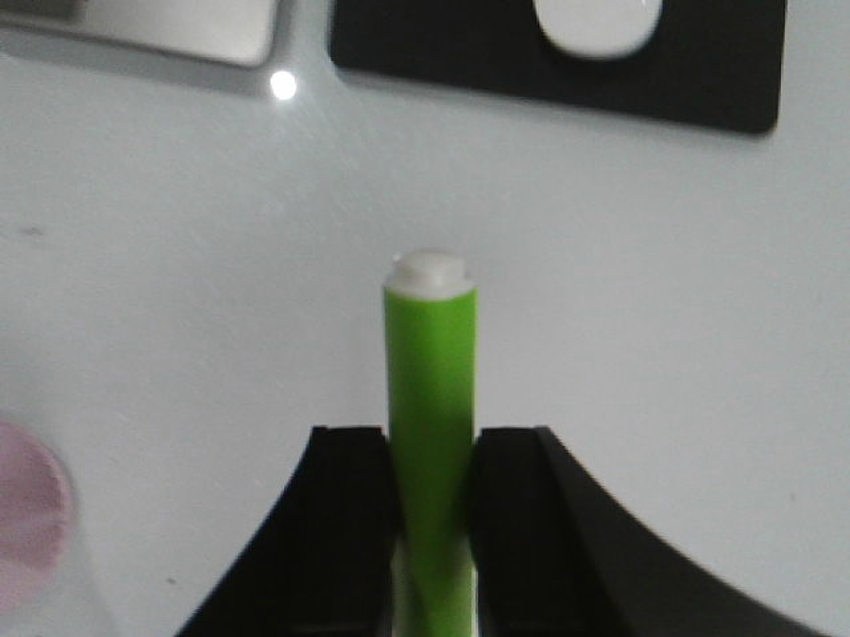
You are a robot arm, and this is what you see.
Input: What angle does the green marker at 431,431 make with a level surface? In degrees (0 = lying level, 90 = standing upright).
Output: 26 deg
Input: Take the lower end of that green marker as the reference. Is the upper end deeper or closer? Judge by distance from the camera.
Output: closer
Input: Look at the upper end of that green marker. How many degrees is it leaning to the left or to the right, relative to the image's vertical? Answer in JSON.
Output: {"direction": "none", "degrees": 0}
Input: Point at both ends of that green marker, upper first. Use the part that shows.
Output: 430,251 and 433,636
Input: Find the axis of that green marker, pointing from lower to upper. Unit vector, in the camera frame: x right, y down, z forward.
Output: x=-0.01, y=-0.94, z=-0.34
